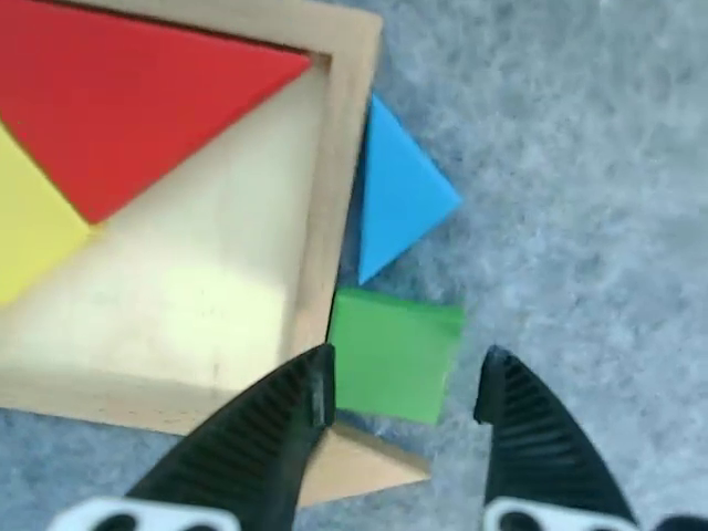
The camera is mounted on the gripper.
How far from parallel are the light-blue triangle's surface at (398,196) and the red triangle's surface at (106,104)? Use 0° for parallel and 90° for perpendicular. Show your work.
Normal (right, down, forward): x=-0.05, y=0.31, z=-0.95
Other normal: x=-0.03, y=0.30, z=-0.95
Result: 1°.

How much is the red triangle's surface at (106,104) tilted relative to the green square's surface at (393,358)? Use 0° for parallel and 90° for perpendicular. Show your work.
Normal (right, down, forward): x=-0.03, y=0.30, z=-0.95
Other normal: x=-0.06, y=0.33, z=-0.94
Result: 2°.

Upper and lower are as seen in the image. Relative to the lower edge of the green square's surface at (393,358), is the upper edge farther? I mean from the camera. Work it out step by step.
Normal (right, down, forward): x=-0.06, y=0.33, z=-0.94
Result: No.

